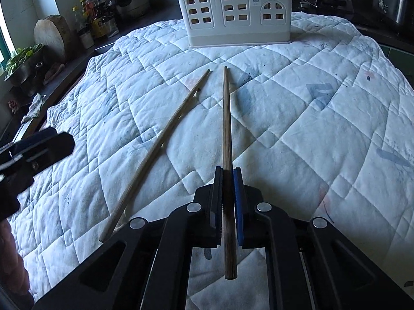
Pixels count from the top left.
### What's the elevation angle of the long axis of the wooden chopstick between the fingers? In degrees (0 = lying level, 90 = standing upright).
6 degrees.

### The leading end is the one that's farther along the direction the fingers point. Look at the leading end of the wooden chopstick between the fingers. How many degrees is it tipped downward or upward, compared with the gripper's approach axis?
Up by 29 degrees.

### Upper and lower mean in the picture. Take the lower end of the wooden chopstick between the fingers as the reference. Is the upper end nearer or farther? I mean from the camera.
Farther.

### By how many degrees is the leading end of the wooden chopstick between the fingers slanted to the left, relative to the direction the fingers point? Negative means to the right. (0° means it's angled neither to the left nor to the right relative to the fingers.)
1

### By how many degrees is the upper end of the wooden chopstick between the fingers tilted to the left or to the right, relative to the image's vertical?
Left by 1 degree.

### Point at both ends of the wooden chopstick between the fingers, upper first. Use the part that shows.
(225,66) and (230,279)

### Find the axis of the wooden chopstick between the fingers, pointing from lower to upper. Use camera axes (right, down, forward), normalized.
x=0.06, y=-0.79, z=0.61

